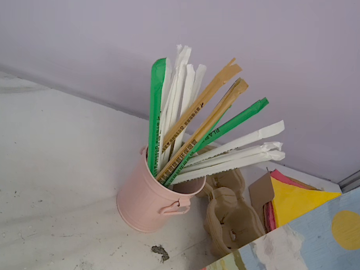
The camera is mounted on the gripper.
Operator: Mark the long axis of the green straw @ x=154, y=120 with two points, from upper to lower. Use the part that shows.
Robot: x=158, y=58 and x=152, y=176
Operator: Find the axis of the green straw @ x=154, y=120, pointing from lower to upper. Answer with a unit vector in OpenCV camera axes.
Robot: [0.10, -0.83, -0.55]
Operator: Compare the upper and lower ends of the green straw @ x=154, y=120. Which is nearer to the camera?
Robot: upper
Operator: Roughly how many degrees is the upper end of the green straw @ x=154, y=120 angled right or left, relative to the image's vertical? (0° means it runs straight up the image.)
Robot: right by 3°
